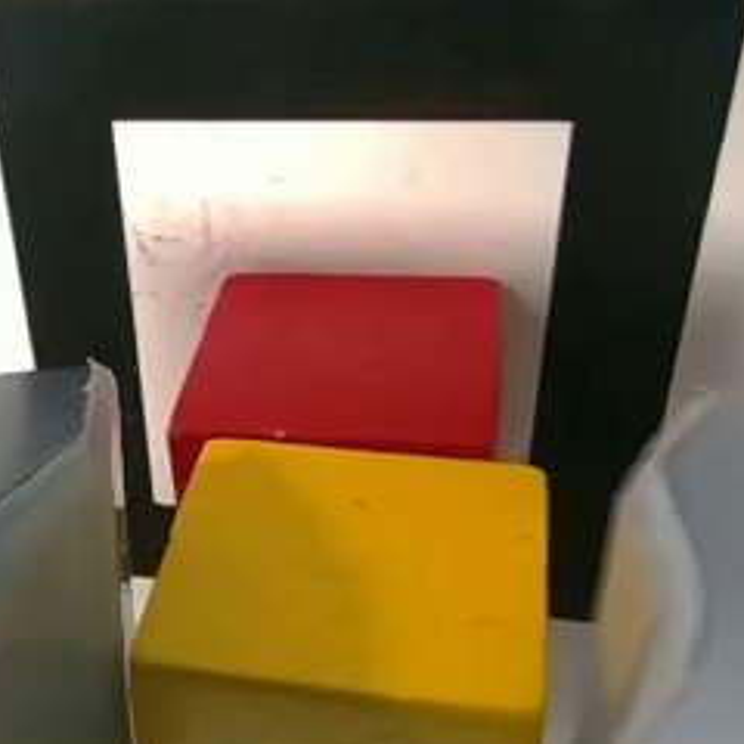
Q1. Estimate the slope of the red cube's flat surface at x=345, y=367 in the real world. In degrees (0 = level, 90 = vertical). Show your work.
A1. Normal (right, down, forward): (0.01, -0.84, -0.55)
Up: (-0.09, 0.55, -0.83)
Result: 90 deg

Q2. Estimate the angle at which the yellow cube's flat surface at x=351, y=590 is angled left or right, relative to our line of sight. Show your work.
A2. Normal (right, down, forward): (0.02, -0.80, -0.60)
Result: Right by 2 deg

